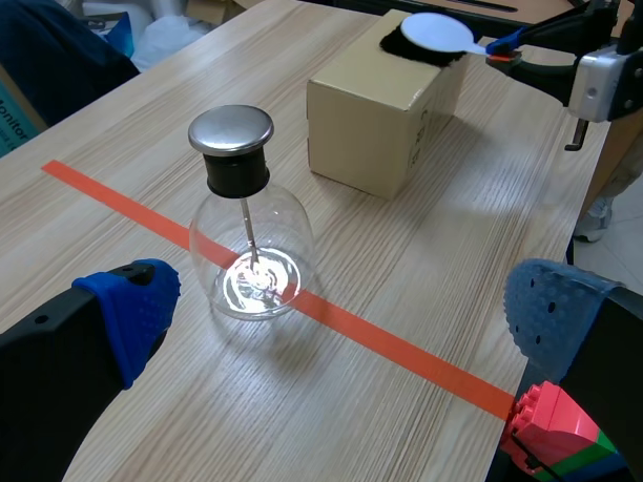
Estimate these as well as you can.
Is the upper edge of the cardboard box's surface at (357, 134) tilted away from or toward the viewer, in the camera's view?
Toward

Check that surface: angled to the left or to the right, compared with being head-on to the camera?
Left

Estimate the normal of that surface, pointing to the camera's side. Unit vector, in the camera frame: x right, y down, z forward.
x=-0.50, y=0.65, z=-0.57

